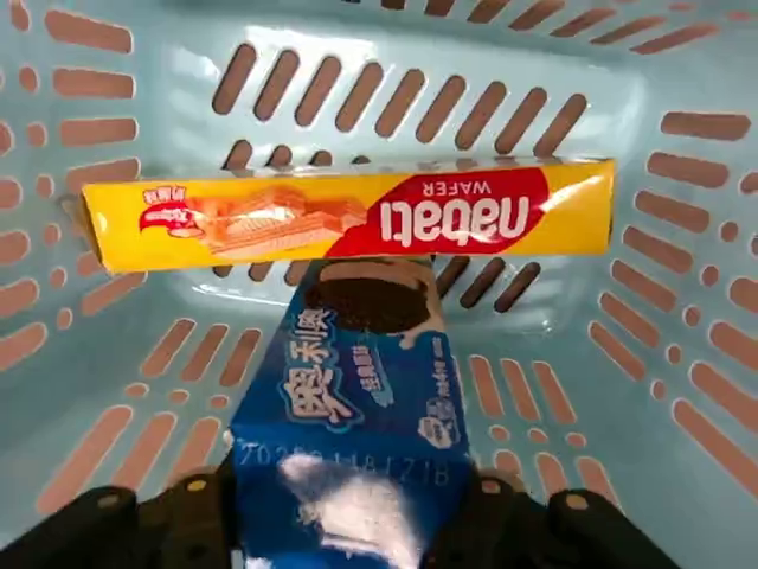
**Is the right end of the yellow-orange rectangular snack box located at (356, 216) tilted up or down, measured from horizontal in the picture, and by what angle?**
Up by 2°

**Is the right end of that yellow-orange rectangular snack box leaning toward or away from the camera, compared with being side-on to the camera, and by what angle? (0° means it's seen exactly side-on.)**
Toward by 4°

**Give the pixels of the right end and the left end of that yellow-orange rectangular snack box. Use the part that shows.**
(611, 206) and (88, 228)

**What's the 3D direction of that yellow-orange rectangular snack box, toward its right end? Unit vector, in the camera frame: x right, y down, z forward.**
x=1.00, y=-0.04, z=-0.02

